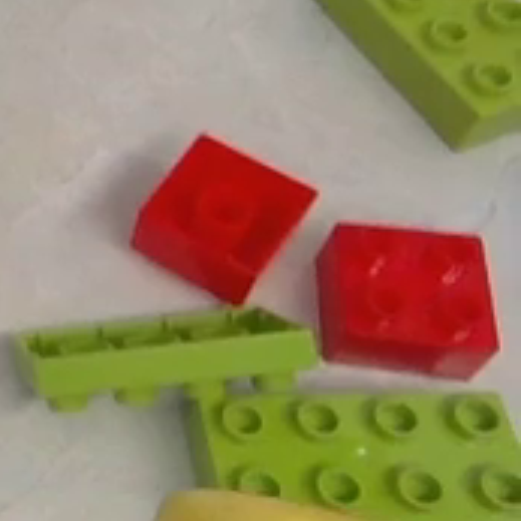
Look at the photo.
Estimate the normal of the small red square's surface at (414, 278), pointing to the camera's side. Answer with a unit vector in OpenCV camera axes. x=0.18, y=-0.46, z=-0.87
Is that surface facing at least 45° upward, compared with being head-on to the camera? no
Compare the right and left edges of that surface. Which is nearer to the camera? left
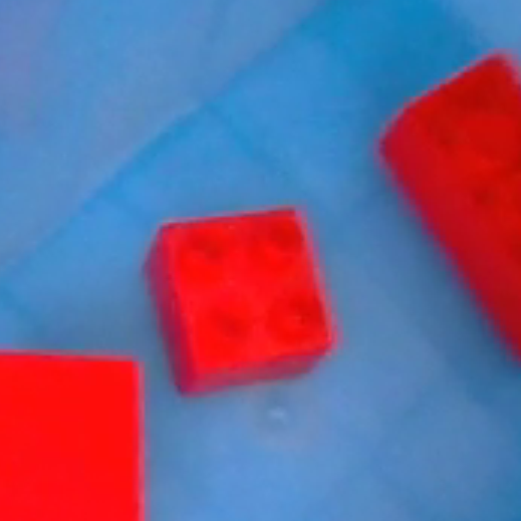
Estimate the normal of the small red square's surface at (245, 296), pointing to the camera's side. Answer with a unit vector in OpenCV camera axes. x=0.19, y=-0.23, z=-0.95
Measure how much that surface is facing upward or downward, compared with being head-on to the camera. 12° up
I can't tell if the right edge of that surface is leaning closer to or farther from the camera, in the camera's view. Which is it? farther
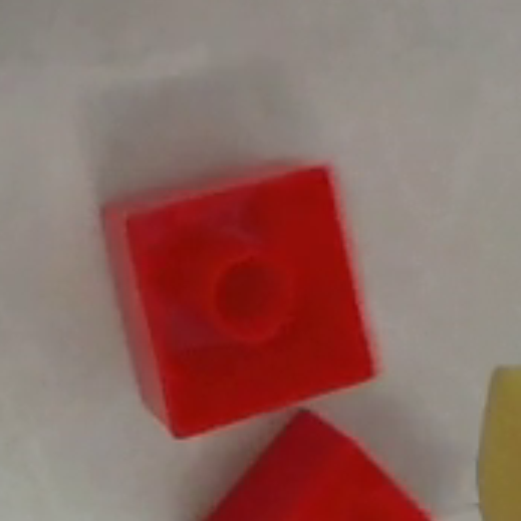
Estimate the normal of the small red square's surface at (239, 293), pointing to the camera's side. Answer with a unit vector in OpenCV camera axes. x=0.34, y=0.12, z=-0.93
